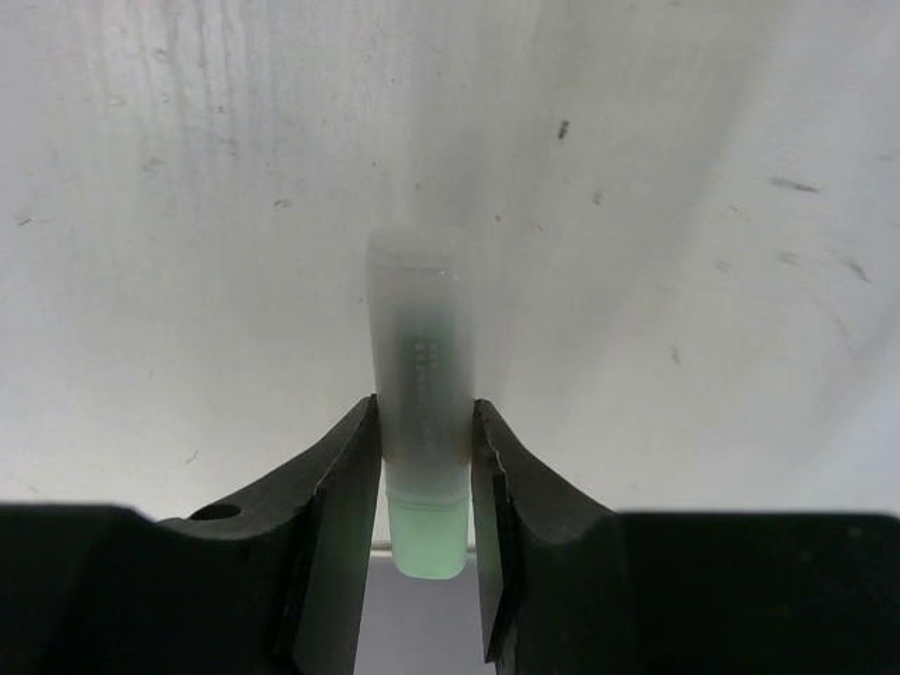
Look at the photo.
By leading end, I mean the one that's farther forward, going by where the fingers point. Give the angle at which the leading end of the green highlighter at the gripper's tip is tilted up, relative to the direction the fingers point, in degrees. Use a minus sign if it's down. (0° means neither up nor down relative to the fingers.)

62

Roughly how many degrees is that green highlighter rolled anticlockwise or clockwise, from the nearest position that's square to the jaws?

1 degree anticlockwise.

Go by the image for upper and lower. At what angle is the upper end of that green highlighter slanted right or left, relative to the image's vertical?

2 degrees left.

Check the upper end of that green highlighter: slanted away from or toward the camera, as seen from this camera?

Toward.

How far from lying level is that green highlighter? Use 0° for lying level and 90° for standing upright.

18 degrees.

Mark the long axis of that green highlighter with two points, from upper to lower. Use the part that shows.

418,228 and 431,579

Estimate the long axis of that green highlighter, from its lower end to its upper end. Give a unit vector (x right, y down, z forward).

x=-0.02, y=-0.93, z=-0.37

